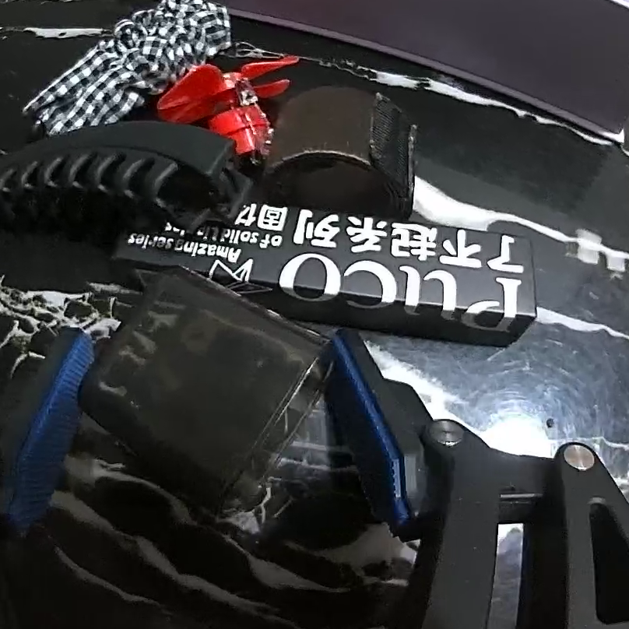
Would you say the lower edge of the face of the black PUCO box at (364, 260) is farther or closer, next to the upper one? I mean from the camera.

closer

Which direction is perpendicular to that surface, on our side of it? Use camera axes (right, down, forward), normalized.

[0.00, -0.35, -0.94]

